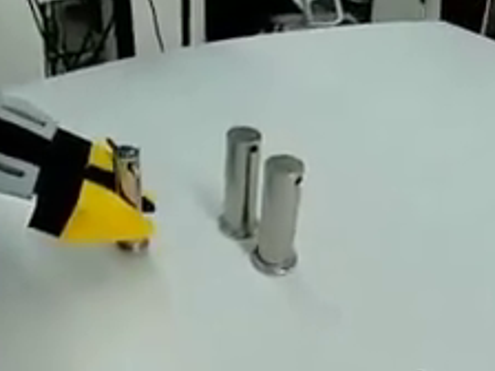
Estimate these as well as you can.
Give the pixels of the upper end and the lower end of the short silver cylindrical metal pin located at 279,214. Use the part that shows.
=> 285,155 and 271,273
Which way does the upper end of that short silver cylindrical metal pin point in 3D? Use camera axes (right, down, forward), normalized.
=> (0.05, -0.85, -0.53)
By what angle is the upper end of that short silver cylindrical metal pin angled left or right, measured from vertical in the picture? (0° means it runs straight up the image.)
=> 7 degrees right
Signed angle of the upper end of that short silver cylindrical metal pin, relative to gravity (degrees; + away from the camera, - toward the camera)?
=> 0
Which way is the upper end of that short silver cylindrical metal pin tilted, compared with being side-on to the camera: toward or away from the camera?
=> Toward the camera
